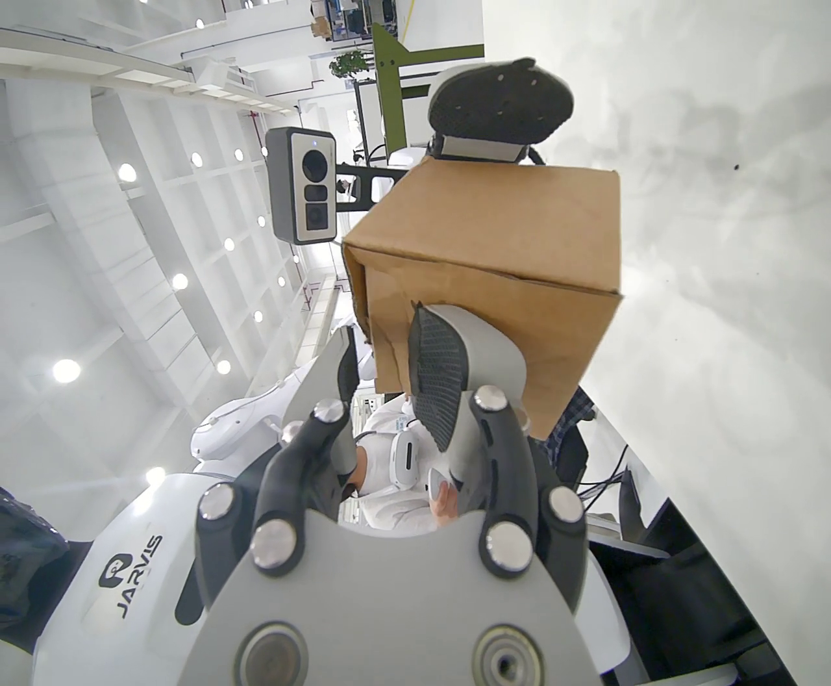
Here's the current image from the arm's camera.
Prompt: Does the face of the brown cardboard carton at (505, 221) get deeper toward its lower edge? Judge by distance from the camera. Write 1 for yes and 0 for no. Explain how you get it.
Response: Normal (right, down, forward): x=-0.10, y=-0.57, z=-0.81
Result: 0

